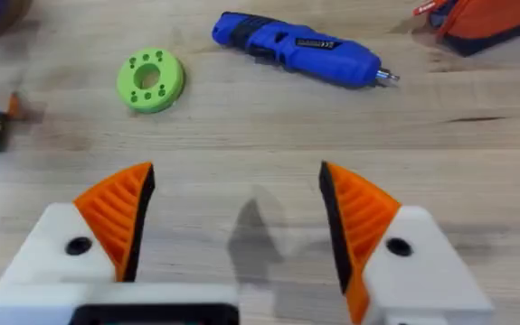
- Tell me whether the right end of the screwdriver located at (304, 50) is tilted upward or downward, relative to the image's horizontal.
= down
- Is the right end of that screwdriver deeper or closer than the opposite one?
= closer
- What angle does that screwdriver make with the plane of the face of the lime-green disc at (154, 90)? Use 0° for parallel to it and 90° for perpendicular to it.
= 0°
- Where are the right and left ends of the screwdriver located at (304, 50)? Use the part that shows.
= (398, 80) and (214, 22)
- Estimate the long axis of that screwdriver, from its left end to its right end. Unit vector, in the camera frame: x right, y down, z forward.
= [0.89, 0.40, -0.23]
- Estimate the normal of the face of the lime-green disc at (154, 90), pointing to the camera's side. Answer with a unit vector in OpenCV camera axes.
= [-0.14, -0.23, -0.96]
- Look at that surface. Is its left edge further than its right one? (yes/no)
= yes
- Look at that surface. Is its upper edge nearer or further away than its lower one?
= further away
